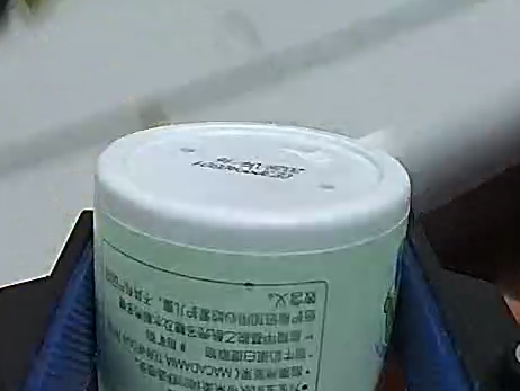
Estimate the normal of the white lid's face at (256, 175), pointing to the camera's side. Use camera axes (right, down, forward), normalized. (0.04, -0.92, -0.38)
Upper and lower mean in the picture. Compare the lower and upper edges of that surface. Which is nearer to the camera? lower
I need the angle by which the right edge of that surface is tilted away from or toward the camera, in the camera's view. away by 6°
